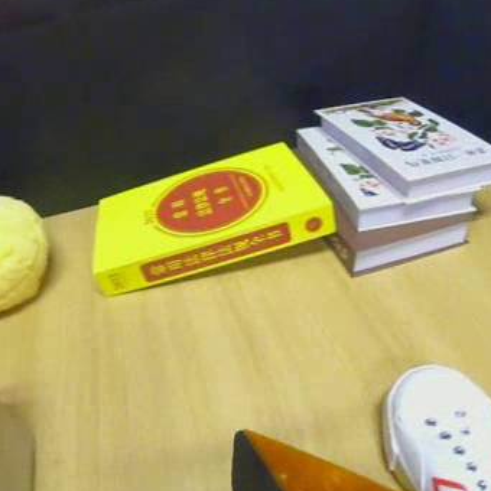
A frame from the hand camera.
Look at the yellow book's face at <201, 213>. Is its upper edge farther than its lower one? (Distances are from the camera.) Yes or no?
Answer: yes
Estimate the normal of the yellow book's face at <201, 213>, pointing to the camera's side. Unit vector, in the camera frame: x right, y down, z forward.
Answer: [-0.23, -0.74, -0.64]
